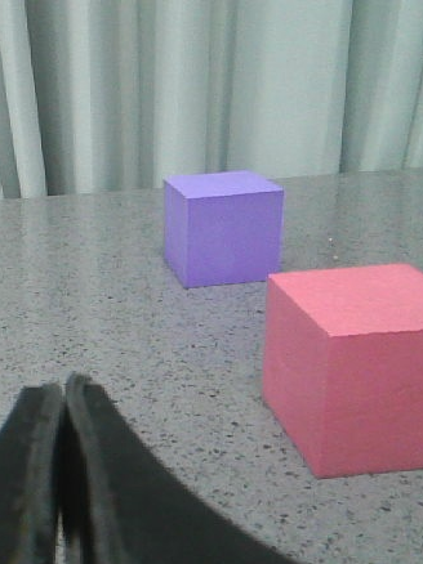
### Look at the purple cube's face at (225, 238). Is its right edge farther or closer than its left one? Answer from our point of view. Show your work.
Normal (right, down, forward): (0.30, 0.38, -0.88)
Result: farther

